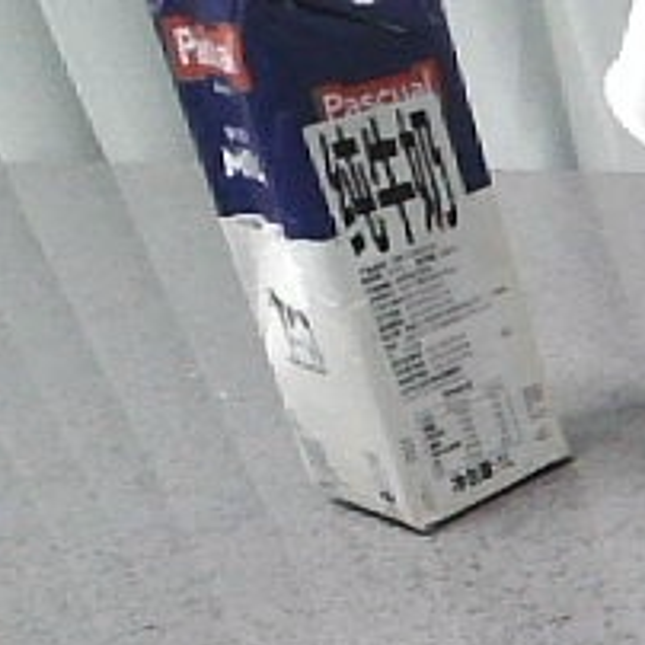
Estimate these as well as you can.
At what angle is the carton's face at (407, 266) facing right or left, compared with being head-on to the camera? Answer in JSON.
{"direction": "right", "degrees": 32}
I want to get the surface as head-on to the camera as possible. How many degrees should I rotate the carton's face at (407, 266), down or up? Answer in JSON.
{"turn": "up", "degrees": 9}
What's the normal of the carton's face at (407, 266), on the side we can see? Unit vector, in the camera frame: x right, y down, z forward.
x=0.49, y=0.15, z=-0.86
